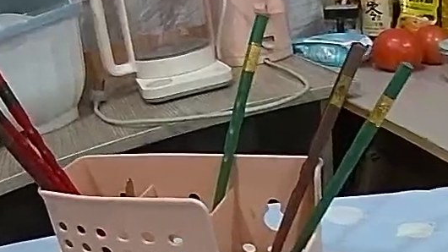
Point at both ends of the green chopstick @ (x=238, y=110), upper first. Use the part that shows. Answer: (x=263, y=12) and (x=217, y=210)
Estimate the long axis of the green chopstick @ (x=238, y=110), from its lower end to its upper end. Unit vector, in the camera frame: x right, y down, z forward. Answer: (0.20, -0.98, -0.05)
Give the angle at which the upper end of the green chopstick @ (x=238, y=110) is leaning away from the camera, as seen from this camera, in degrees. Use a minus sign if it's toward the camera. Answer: -1
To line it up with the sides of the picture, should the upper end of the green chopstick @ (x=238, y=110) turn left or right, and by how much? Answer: Turn it left by 13°.
